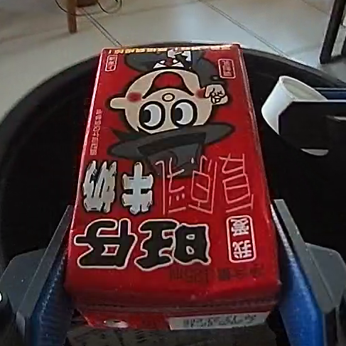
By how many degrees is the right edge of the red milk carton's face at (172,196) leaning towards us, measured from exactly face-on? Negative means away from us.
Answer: 5
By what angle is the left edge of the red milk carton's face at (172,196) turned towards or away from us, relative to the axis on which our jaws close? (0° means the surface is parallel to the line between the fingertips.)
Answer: away by 5°
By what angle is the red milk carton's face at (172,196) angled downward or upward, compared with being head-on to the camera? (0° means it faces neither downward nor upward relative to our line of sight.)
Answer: up by 30°
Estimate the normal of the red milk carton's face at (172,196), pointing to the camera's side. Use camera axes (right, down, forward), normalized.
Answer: (-0.07, -0.55, -0.83)
